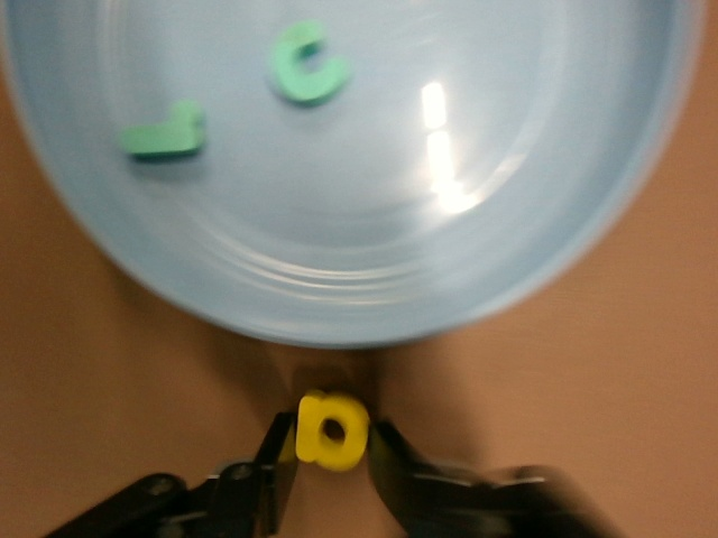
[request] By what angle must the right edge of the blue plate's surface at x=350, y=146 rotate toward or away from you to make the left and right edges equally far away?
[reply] Turn it away from me by 3 degrees.
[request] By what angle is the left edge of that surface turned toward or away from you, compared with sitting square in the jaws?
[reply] Away by 1 degree.
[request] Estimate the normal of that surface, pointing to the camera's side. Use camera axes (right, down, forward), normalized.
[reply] (-0.03, 0.05, -1.00)
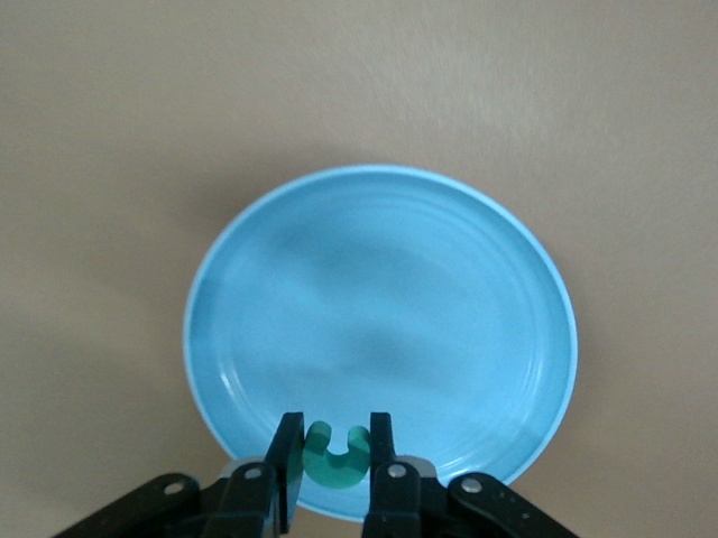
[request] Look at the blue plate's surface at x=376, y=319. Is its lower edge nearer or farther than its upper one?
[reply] Farther.
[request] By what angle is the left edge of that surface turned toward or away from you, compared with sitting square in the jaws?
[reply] Away by 3 degrees.
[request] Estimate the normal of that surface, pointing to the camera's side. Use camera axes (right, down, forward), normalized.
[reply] (-0.06, 0.27, -0.96)
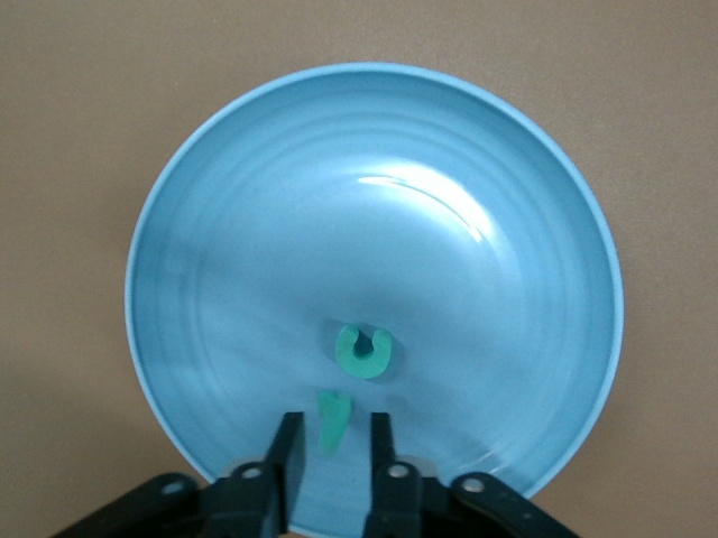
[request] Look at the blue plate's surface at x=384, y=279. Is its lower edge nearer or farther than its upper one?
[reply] Farther.
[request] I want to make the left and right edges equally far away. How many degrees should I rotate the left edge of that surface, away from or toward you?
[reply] Turn it toward me by 2 degrees.
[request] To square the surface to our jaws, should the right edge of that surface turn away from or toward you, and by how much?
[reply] Turn it away from me by 5 degrees.
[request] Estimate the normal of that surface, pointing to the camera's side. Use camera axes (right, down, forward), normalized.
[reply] (-0.10, 0.16, -0.98)
